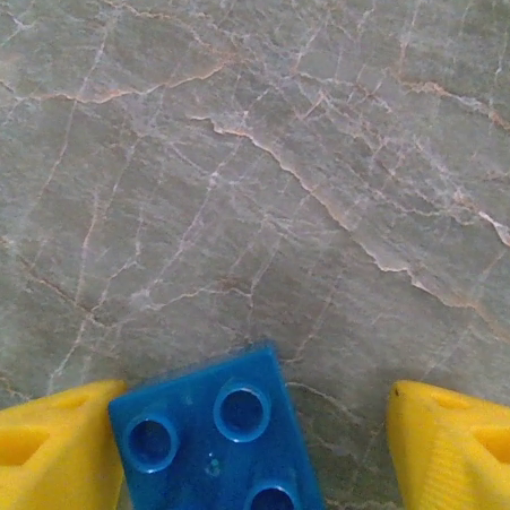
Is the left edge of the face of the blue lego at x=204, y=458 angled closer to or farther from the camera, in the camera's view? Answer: Farther from the camera
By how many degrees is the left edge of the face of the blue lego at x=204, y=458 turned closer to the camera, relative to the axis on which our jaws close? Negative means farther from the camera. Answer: -8
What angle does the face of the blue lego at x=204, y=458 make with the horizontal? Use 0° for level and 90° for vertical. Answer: 6 deg
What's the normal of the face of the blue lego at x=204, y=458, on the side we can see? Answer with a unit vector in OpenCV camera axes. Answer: [-0.14, -0.15, -0.98]
